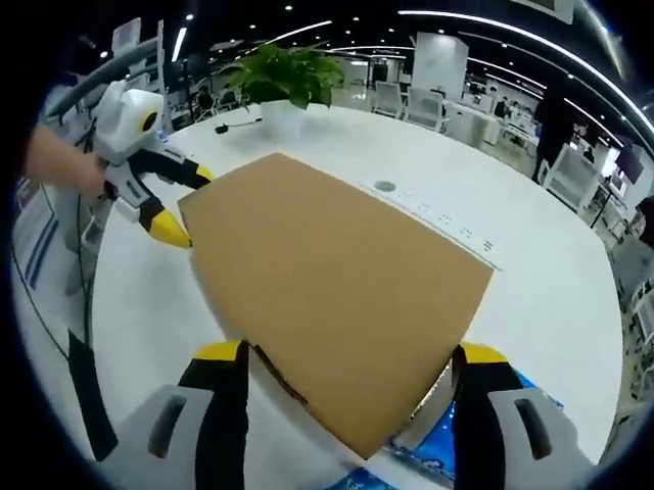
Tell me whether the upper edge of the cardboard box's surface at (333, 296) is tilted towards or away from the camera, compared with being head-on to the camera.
away from the camera
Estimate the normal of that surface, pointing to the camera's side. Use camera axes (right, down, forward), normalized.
[-0.04, -0.70, -0.71]
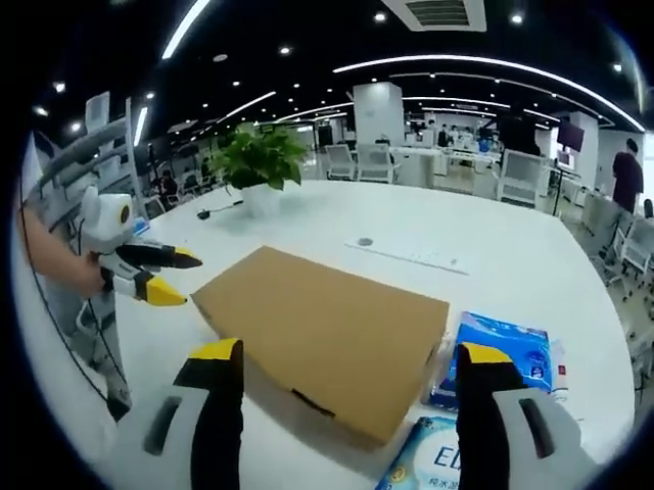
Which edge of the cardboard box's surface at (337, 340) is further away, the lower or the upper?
the upper edge
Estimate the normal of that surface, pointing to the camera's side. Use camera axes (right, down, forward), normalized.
[-0.13, -0.88, -0.47]
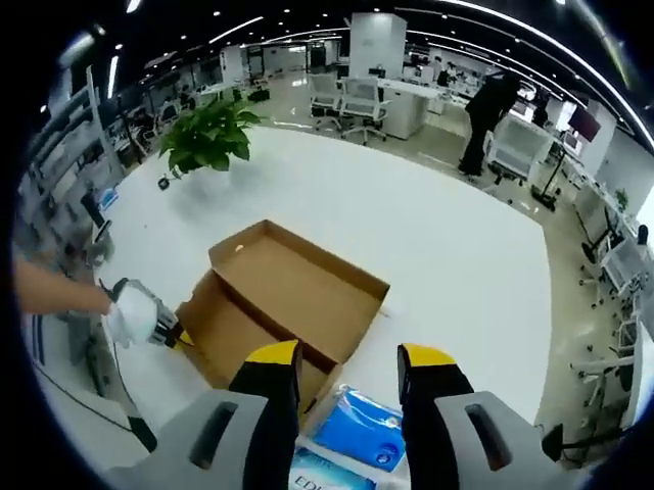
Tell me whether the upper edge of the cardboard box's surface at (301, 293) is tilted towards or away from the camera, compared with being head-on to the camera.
away from the camera
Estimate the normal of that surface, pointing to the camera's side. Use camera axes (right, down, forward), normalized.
[0.15, -0.80, -0.58]
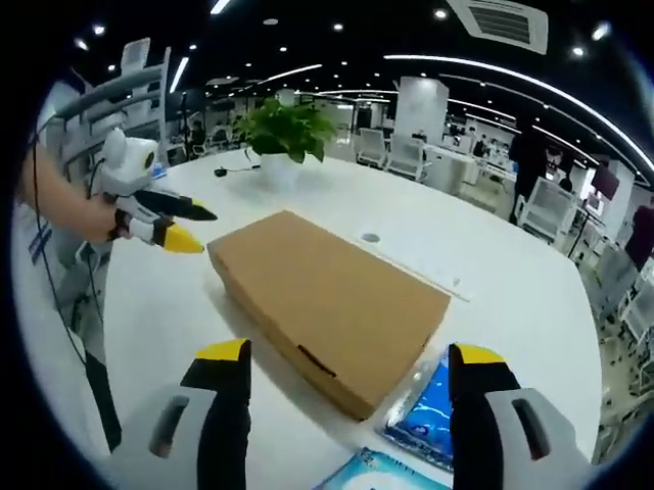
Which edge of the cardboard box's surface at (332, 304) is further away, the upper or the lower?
the upper edge
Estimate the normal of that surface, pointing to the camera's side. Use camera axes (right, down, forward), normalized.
[0.03, -0.83, -0.55]
